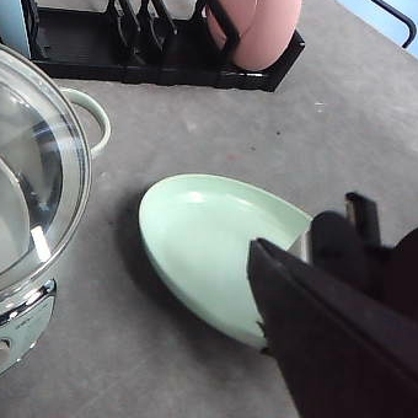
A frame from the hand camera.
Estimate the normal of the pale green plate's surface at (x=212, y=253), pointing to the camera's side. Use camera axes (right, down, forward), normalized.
(0.39, -0.58, -0.72)
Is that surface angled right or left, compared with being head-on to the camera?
right
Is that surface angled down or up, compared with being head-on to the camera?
up
